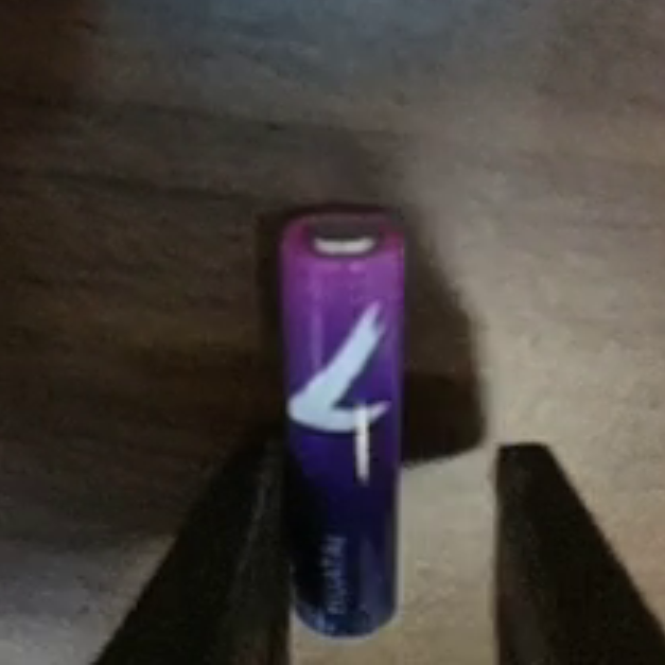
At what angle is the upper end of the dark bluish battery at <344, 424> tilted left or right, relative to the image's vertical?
0°
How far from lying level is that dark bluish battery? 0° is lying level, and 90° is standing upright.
3°
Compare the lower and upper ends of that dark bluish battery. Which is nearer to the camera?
Upper
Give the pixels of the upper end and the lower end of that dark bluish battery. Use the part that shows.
<344, 211> and <344, 638>
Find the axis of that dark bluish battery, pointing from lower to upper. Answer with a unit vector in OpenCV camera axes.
(0.00, -0.88, -0.48)
